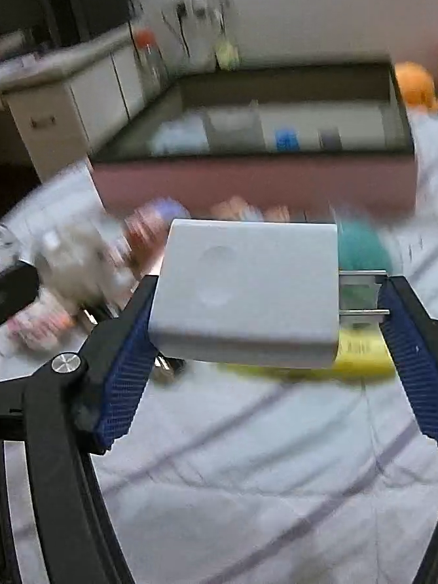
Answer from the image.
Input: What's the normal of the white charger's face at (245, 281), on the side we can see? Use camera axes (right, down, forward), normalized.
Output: [-0.11, -0.45, -0.89]
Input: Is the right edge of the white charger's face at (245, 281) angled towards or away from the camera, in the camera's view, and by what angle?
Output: 4 degrees towards
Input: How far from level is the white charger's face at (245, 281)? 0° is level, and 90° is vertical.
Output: 17 degrees
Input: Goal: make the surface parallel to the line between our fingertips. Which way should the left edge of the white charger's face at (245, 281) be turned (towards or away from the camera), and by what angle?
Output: 0 degrees
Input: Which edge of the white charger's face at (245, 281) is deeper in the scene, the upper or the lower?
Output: upper
